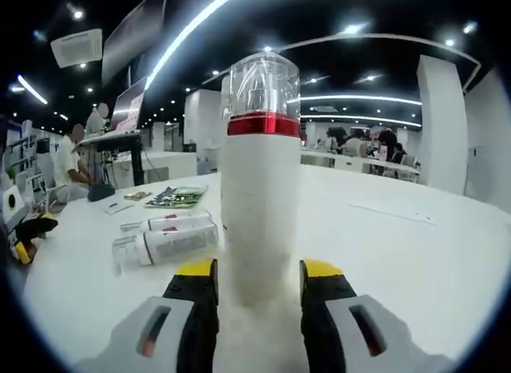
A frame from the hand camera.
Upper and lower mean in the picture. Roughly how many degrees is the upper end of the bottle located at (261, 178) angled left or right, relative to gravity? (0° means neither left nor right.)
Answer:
Right by 1 deg
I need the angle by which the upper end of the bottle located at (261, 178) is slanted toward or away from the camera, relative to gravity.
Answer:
Away by 5 deg
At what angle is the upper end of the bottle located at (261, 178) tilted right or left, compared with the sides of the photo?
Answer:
Right by 2 deg
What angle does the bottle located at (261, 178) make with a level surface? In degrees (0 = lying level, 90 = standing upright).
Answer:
85 deg
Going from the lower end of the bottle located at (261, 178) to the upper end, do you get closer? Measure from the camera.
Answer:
Yes
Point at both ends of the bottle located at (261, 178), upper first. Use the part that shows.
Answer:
(266, 52) and (256, 306)
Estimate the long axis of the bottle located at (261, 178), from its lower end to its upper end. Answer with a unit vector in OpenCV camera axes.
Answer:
[0.03, -0.99, -0.16]
